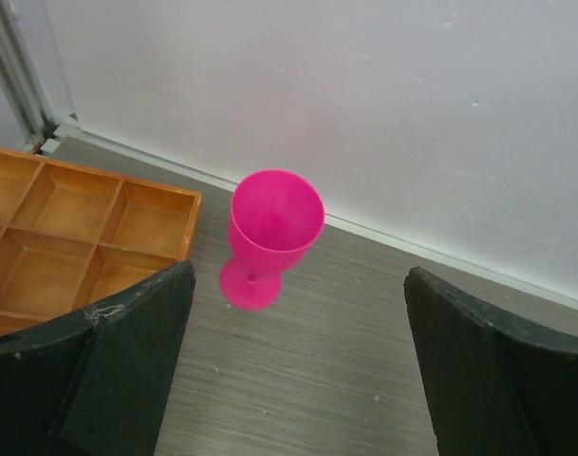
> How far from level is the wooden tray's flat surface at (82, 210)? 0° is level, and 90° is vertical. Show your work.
Normal (right, down, forward): (0.23, -0.49, -0.84)
Up: (0.25, -0.48, -0.84)
Result: 1 degree.
